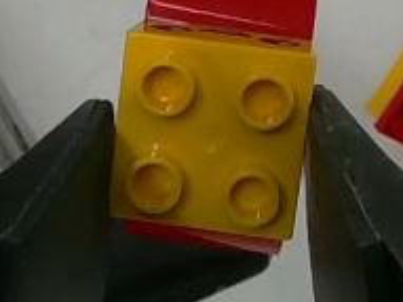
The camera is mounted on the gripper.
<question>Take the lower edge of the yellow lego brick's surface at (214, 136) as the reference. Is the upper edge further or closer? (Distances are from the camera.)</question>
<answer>closer</answer>
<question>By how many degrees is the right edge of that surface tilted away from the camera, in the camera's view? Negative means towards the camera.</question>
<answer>-5</answer>
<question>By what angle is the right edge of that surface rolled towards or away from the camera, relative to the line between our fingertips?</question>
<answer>towards the camera by 3°</answer>
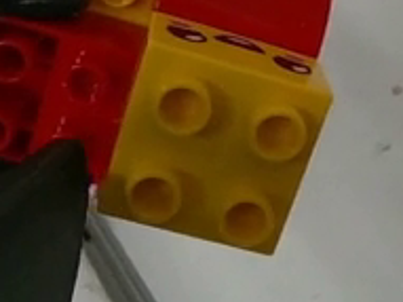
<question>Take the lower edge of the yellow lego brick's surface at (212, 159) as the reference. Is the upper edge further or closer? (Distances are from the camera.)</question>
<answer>closer</answer>
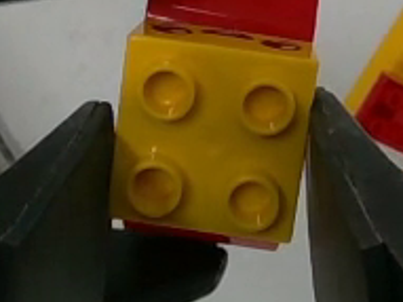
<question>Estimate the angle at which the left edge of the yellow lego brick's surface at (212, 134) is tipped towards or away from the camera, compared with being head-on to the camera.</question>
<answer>away from the camera by 2°</answer>
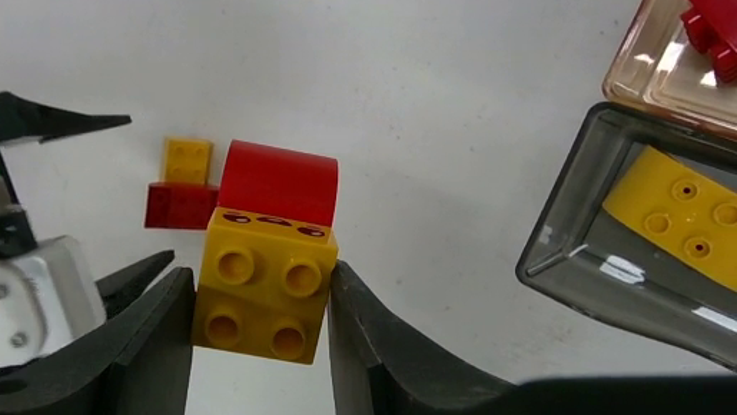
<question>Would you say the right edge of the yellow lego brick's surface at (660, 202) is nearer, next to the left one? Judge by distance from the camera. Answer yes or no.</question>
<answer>yes</answer>
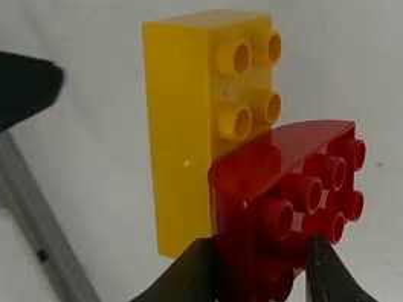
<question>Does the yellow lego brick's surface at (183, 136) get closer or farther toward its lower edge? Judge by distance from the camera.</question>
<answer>farther</answer>
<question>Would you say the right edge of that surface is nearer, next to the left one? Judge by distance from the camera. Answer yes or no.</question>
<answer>yes</answer>
